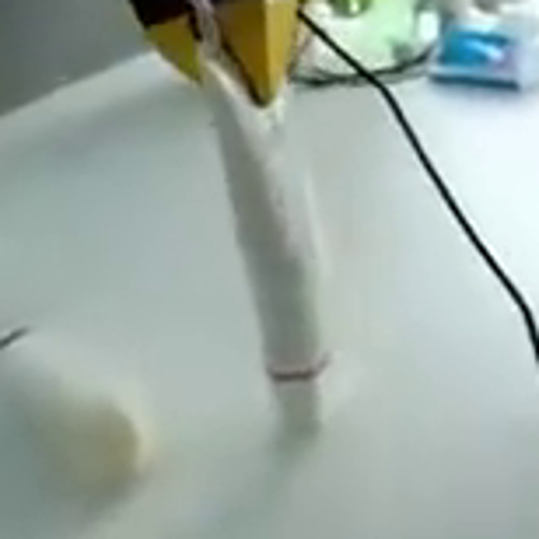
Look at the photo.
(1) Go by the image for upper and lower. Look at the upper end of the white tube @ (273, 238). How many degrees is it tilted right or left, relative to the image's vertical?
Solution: 12° left
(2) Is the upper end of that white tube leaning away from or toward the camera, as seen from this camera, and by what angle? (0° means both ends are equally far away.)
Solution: 26° toward
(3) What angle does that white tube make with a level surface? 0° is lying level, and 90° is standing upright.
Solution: 89°
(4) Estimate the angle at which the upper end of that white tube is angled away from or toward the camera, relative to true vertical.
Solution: 1° toward
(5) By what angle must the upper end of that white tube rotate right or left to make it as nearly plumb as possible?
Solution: turn it 1° left
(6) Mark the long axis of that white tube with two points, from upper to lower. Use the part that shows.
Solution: (232, 48) and (311, 432)
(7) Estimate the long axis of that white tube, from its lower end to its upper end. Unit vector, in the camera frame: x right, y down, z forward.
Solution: x=-0.17, y=-0.88, z=-0.45
